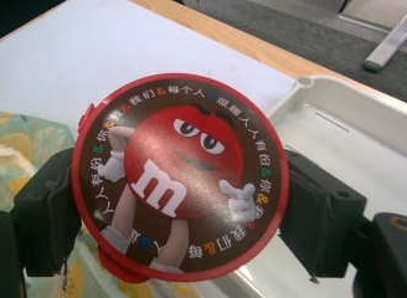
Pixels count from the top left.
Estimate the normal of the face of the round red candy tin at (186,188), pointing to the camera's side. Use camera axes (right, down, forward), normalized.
(0.19, -0.29, -0.94)

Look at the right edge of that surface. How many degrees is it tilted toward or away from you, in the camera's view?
Away by 8°.

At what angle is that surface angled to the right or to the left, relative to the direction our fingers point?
0°.

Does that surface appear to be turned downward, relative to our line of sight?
No.

